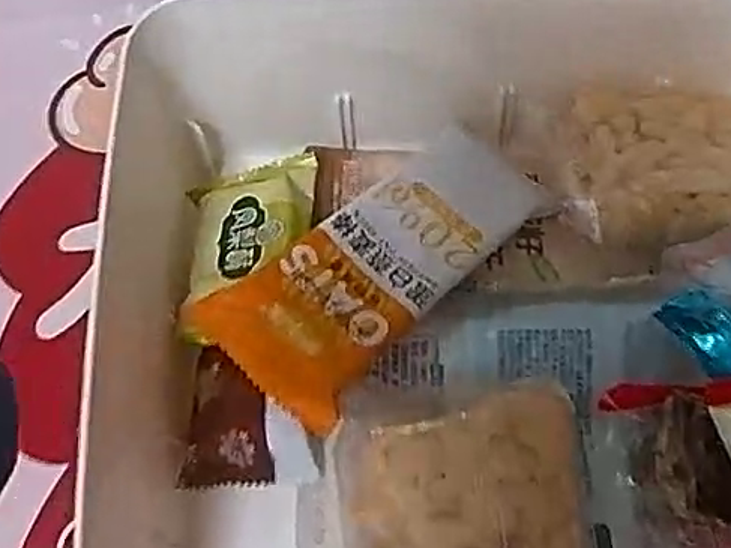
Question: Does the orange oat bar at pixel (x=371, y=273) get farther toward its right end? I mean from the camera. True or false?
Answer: true

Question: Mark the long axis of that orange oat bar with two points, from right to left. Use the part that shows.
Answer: (x=511, y=151) and (x=230, y=391)

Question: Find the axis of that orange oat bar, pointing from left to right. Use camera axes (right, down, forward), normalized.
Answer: [0.66, -0.57, 0.49]

